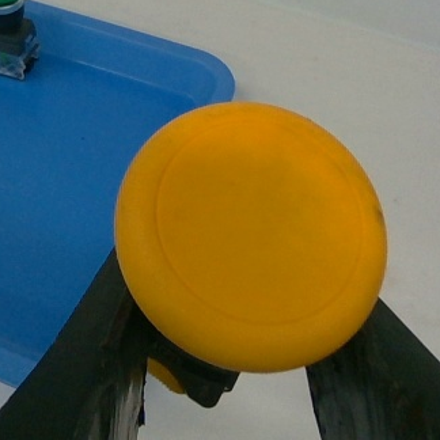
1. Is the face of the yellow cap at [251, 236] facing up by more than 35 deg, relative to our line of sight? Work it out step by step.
Normal (right, down, forward): x=0.14, y=-0.31, z=-0.94
Result: no
